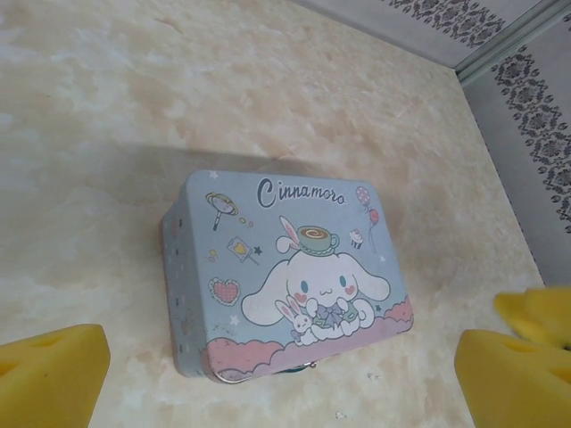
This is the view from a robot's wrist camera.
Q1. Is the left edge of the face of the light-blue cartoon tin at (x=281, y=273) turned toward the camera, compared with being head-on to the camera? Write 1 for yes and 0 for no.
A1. 1

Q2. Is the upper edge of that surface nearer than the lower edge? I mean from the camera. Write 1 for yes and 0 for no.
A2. 0

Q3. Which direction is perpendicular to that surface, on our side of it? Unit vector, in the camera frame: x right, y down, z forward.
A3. (0.53, -0.35, -0.77)

